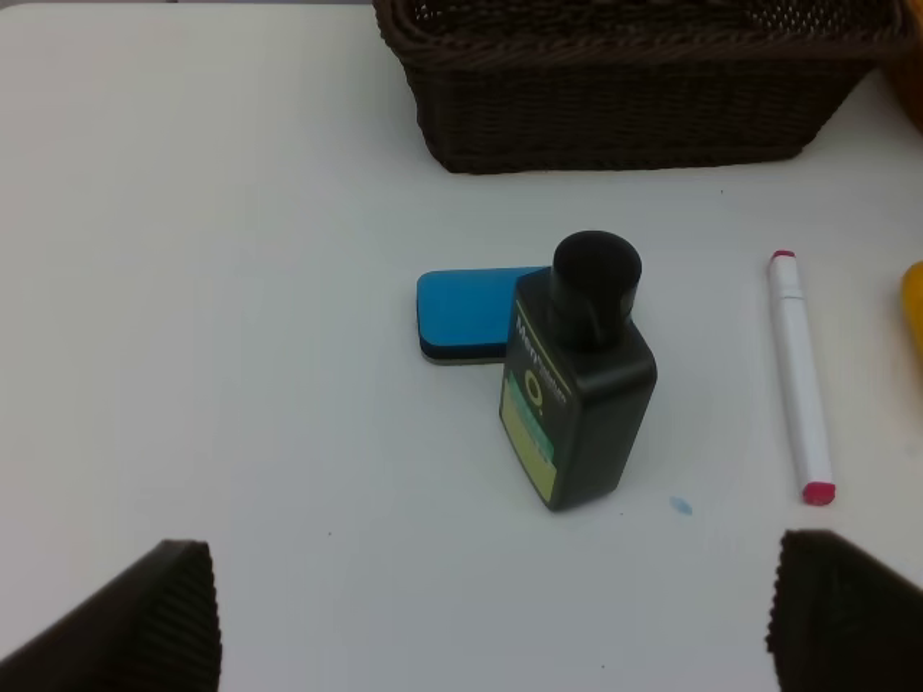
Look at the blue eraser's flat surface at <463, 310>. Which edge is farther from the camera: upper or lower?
the upper edge
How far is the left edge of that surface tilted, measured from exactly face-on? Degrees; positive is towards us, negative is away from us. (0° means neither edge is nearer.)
4
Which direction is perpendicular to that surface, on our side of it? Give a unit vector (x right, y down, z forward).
[0.06, -0.53, -0.84]
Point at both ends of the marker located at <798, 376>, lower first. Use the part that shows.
<819, 505> and <778, 250>
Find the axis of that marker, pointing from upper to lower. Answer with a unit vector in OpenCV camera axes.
[-0.10, 0.79, -0.60]
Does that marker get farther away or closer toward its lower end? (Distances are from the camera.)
closer
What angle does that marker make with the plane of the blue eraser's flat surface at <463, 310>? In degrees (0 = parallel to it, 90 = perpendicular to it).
5 degrees
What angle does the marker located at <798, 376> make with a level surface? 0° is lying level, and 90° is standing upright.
1 degree
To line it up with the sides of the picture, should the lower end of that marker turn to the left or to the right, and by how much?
turn it 9 degrees to the left
